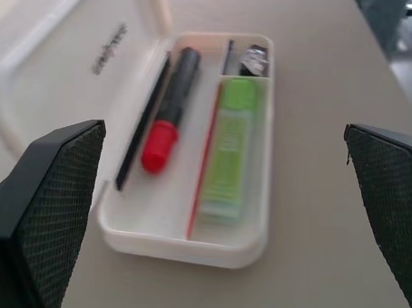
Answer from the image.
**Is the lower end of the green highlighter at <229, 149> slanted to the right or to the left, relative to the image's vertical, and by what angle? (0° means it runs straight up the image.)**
10 degrees to the left

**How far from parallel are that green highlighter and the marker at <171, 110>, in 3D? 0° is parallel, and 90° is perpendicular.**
1 degree

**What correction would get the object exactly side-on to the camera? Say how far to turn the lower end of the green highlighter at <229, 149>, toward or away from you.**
Turn it 44 degrees away from me

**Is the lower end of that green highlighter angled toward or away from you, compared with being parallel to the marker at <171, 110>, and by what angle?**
0 degrees

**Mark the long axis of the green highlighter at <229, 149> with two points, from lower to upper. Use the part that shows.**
<216, 222> and <242, 78>

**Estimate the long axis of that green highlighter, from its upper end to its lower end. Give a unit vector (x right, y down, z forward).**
(-0.18, 0.74, -0.64)

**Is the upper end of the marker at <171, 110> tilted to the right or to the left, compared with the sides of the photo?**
To the right

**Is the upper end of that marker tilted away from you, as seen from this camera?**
Yep

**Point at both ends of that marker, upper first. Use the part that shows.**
<193, 49> and <149, 172>

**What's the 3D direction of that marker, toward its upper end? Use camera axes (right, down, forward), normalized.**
(0.17, -0.75, 0.65)

